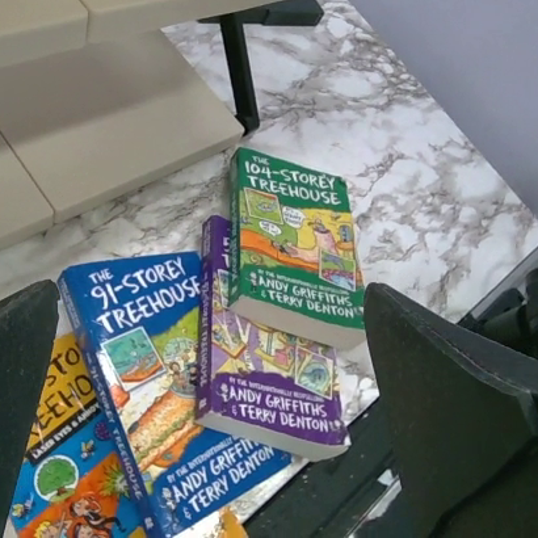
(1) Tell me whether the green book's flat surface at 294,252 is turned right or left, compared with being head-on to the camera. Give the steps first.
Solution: Normal (right, down, forward): (0.49, -0.56, -0.67)
Result: right
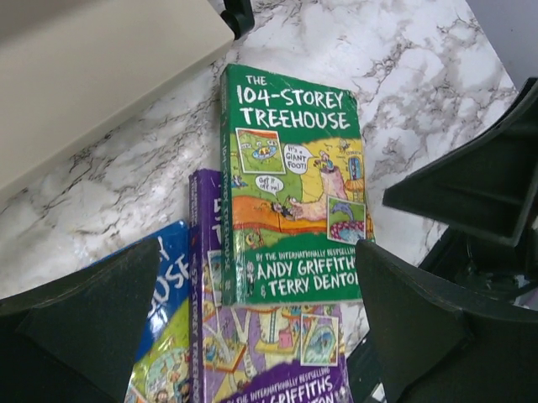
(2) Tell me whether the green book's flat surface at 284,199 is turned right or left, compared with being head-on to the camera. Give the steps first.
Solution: Normal (right, down, forward): (0.46, -0.31, -0.83)
Result: right
